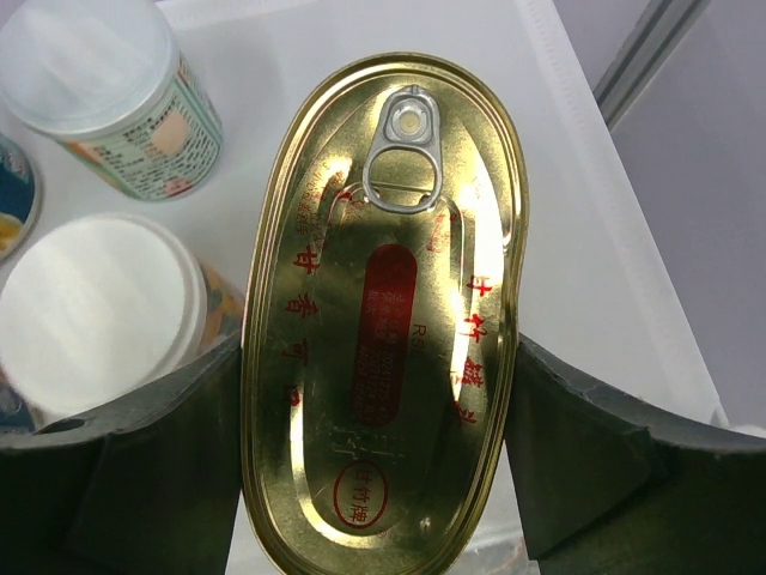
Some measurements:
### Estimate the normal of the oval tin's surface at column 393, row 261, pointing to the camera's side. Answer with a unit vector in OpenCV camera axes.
(-0.02, 0.02, -1.00)

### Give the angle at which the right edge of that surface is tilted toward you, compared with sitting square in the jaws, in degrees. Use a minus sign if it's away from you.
1

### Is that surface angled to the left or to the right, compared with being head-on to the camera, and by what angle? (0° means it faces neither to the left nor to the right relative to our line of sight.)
0 degrees

